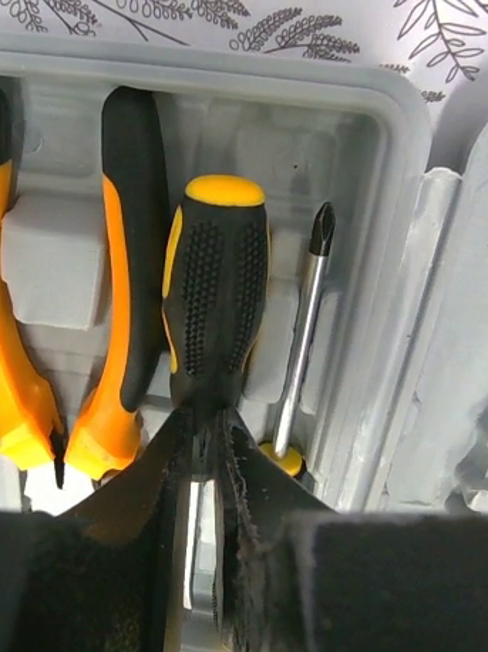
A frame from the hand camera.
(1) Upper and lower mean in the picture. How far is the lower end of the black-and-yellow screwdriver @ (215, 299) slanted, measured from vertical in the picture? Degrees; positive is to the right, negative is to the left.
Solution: -6
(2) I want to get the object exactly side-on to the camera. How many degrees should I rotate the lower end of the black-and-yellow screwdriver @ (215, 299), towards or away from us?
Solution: Turn it towards us by 24°
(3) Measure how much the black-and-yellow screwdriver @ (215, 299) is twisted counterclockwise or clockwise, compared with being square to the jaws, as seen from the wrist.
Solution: CW by 6°
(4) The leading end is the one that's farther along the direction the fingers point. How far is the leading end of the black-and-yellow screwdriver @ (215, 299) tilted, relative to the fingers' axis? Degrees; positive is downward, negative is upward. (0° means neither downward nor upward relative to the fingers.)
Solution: -68
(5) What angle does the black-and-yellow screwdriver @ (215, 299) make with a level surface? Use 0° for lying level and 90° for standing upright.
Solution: 2°
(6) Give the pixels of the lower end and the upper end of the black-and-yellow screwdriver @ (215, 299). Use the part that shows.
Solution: (201, 419) and (229, 175)
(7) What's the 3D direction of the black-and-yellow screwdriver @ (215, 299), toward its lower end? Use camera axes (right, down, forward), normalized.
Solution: (-0.12, 0.90, 0.43)
